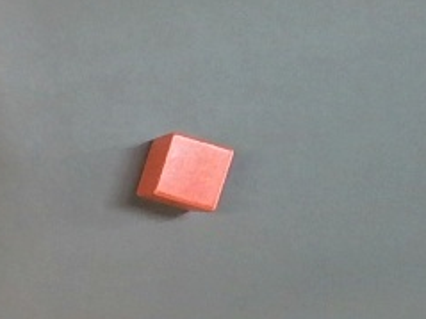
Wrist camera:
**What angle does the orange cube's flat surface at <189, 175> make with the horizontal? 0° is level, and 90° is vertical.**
4°

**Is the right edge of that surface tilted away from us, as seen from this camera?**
yep

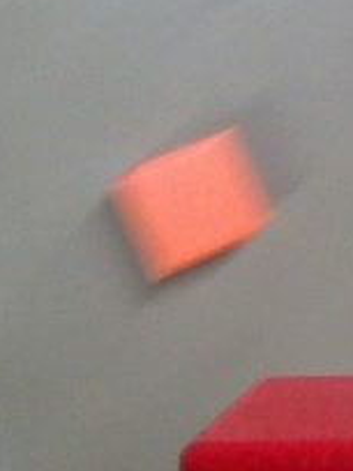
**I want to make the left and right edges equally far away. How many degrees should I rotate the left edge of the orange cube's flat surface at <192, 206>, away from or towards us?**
turn it away from us by 4°

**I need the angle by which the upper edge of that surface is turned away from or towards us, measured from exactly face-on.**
away from us by 2°

